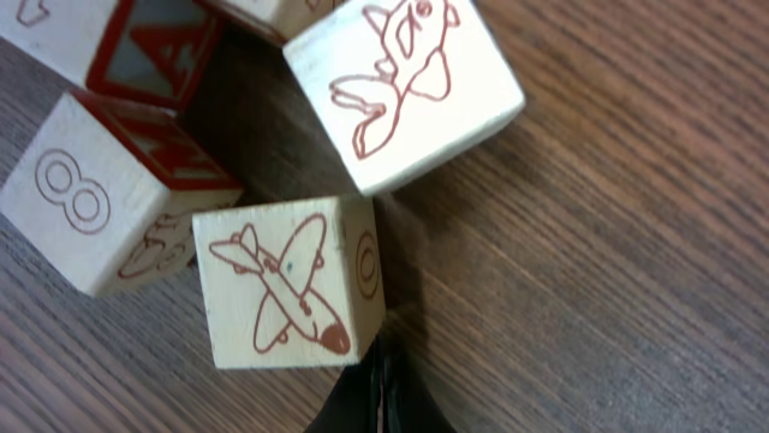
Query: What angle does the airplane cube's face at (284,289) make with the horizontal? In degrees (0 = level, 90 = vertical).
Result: 1°.
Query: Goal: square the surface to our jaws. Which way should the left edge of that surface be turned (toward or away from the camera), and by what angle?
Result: Turn it 10° toward the camera.
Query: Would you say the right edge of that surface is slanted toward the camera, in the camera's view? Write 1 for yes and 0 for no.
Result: 1
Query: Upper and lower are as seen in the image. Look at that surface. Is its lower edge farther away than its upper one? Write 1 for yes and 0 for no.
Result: 1
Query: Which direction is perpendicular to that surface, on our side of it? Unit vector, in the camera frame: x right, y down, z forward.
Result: [-0.17, 0.08, -0.98]
